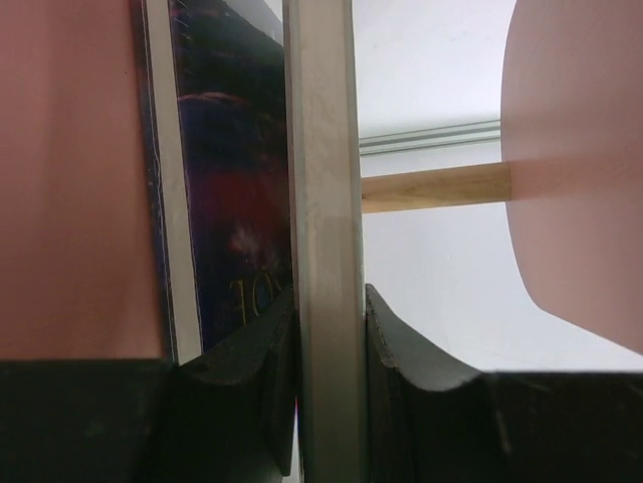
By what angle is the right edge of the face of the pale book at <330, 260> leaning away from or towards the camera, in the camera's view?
5° away from the camera
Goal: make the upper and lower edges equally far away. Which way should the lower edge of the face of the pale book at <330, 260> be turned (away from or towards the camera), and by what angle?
0°
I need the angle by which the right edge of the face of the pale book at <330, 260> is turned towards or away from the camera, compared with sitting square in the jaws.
5° away from the camera
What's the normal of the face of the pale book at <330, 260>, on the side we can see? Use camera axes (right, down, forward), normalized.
[0.06, -0.05, -1.00]
